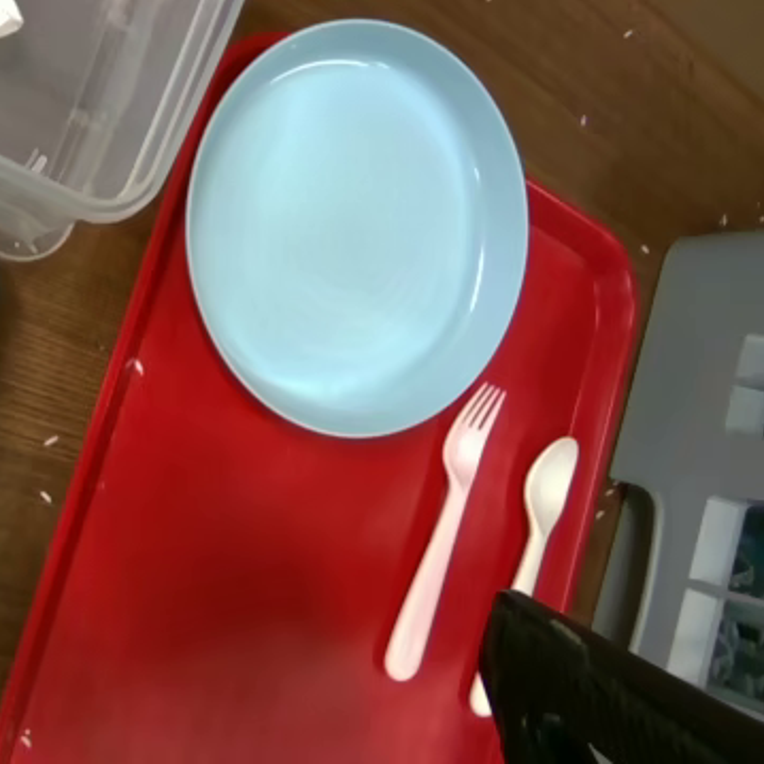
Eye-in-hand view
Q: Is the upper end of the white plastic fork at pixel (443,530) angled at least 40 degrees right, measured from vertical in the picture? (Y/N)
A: N
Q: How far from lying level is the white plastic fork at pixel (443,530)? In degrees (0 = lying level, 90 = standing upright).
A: 0 degrees
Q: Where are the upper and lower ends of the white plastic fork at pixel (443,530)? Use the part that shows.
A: (485,383) and (398,681)
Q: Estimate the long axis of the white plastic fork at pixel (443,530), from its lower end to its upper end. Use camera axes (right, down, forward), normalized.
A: (0.28, -0.93, 0.23)
